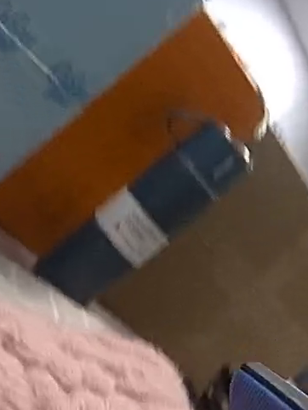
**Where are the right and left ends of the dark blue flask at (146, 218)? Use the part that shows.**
(237, 138) and (54, 296)

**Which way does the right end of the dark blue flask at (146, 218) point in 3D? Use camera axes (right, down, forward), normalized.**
(0.76, -0.65, -0.05)

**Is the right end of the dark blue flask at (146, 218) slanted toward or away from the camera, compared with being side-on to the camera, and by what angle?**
Toward by 4 degrees.

